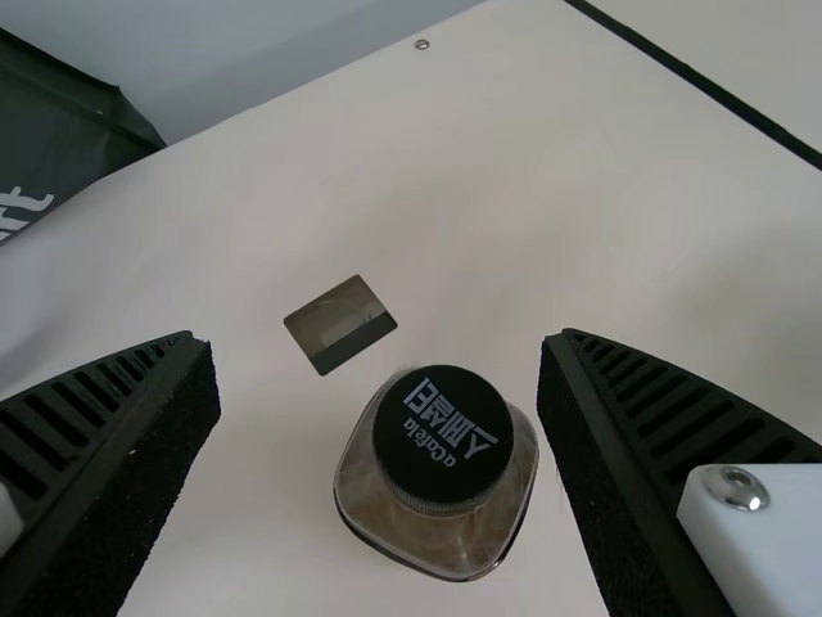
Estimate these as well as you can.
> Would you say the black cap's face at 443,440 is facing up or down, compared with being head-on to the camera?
up
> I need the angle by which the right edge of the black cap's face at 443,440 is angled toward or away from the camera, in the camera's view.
away by 3 deg
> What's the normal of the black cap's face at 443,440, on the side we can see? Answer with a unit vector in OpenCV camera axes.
x=0.00, y=-0.46, z=-0.89
